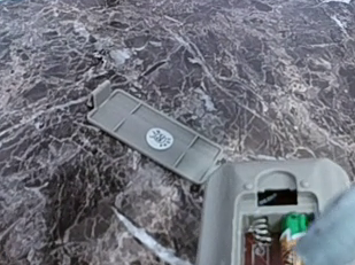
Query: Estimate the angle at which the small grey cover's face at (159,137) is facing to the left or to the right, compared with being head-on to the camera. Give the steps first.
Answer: Normal (right, down, forward): [0.24, -0.66, -0.71]
Result: to the right by 16 degrees
